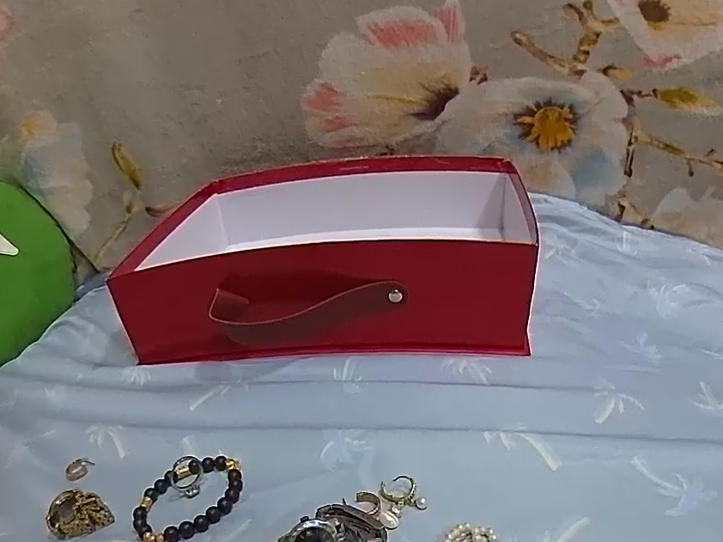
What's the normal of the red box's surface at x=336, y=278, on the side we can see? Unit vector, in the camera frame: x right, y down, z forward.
(-0.14, 0.43, -0.89)
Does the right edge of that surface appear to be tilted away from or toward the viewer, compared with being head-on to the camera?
toward
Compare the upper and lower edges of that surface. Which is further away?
lower
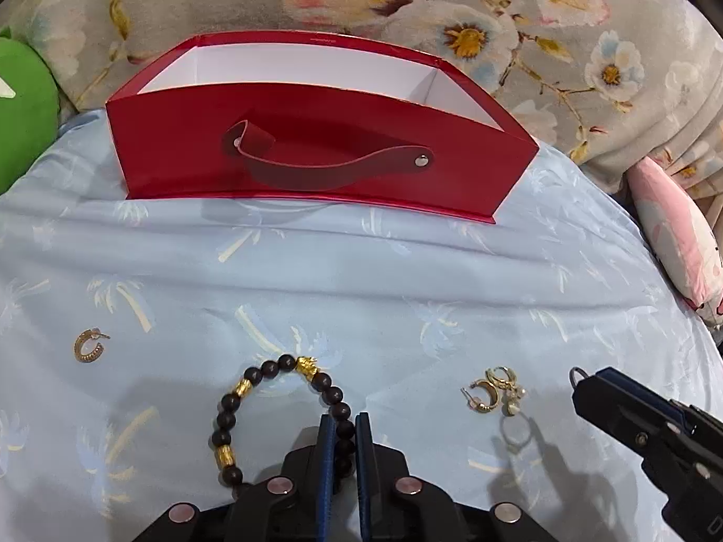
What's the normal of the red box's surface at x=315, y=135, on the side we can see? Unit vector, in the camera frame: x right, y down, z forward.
(0.14, 0.78, -0.61)
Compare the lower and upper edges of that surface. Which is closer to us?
upper
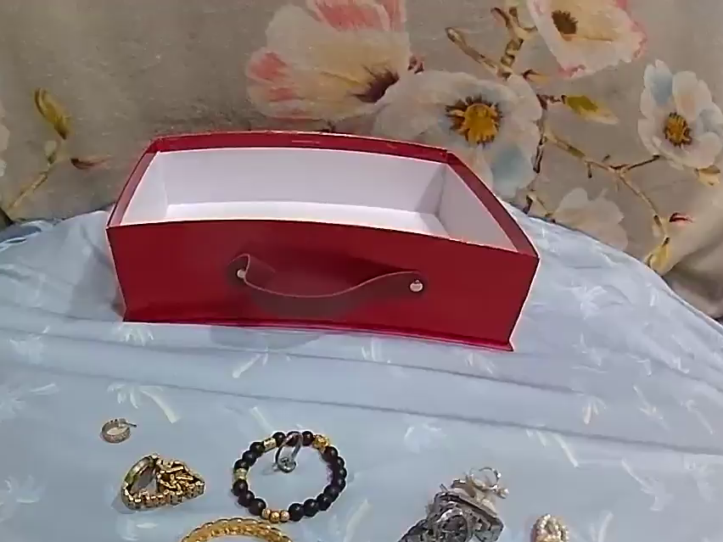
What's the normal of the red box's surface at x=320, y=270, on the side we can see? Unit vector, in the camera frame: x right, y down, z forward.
(0.12, 0.50, -0.86)
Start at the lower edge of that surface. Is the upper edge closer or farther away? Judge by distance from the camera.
closer
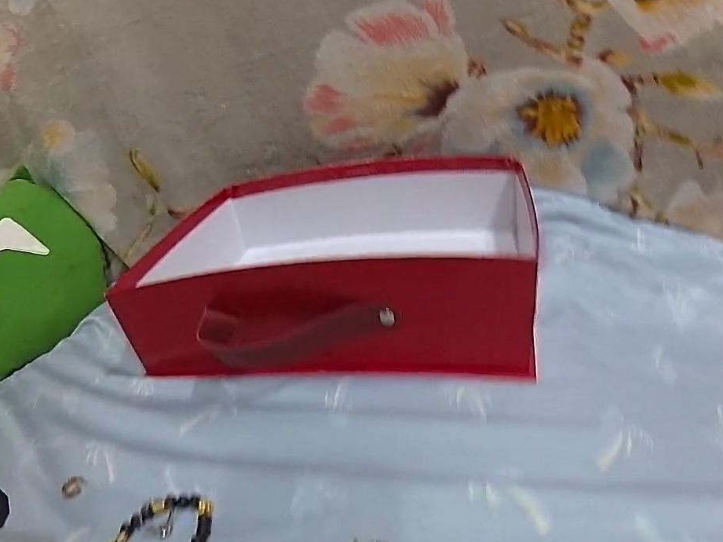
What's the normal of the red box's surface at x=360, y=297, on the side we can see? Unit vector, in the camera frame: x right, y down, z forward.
(-0.21, 0.45, -0.86)
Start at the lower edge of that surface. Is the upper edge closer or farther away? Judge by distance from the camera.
closer
